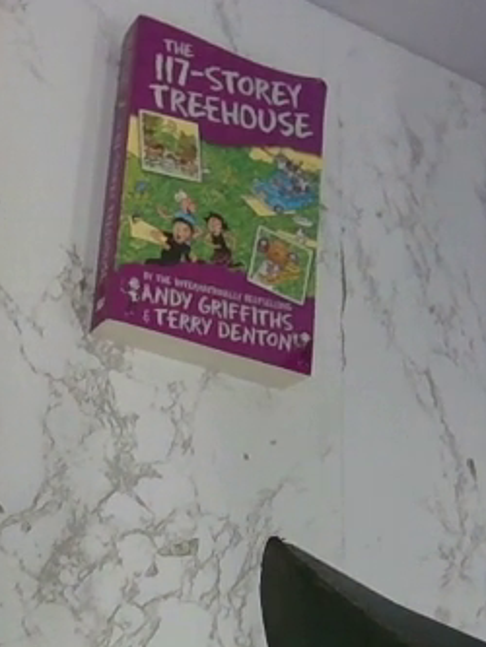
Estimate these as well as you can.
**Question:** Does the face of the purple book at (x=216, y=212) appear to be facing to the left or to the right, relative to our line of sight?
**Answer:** right

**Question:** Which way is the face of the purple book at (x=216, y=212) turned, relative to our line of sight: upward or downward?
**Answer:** up

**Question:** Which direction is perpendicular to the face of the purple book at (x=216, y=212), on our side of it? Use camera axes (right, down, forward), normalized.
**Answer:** [0.55, -0.34, -0.76]

